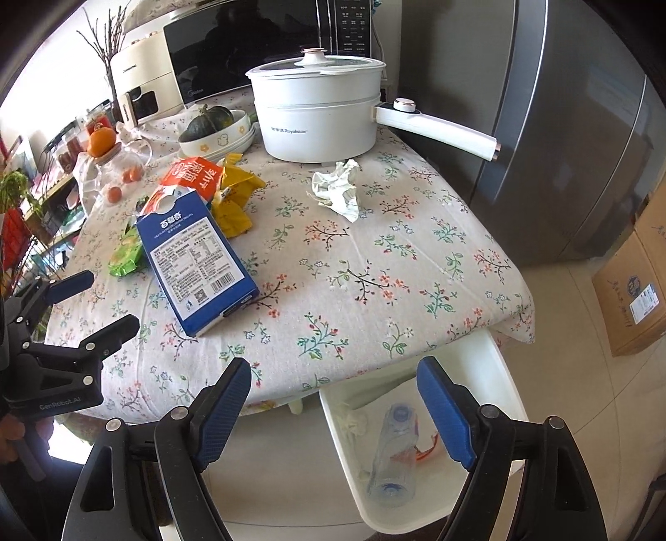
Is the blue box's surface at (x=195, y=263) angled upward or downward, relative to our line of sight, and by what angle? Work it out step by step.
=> Normal (right, down, forward): x=0.20, y=-0.36, z=-0.91
Result: 24 deg upward
